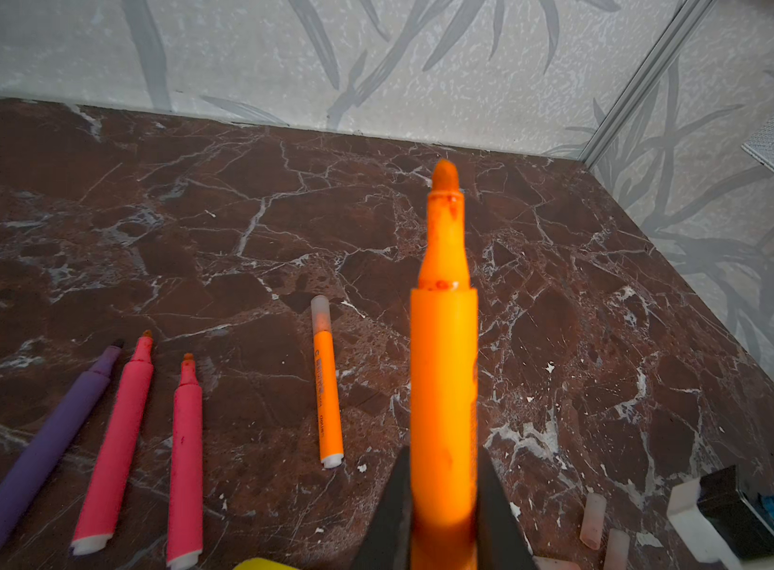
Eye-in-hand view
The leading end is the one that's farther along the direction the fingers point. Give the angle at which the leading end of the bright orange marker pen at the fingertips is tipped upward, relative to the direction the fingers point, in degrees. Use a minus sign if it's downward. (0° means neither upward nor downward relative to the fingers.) 61
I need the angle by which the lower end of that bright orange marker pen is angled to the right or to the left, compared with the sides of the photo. left by 1°
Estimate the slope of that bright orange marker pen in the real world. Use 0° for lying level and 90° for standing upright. 35°
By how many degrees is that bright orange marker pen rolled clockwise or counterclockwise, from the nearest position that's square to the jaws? CW by 1°
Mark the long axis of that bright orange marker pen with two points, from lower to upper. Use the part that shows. x=441, y=569 and x=446, y=160
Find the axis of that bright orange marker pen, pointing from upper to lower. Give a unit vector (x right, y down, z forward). (-0.02, 1.00, -0.03)
